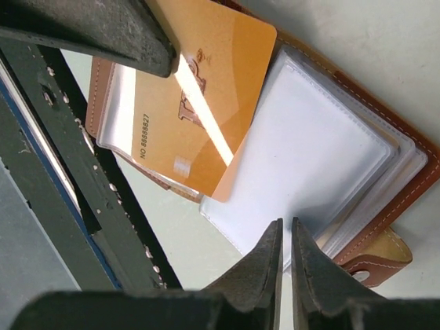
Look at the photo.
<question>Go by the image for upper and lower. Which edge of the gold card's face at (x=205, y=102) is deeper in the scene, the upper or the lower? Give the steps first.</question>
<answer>Normal (right, down, forward): x=-0.40, y=0.46, z=-0.79
Result: the lower edge</answer>
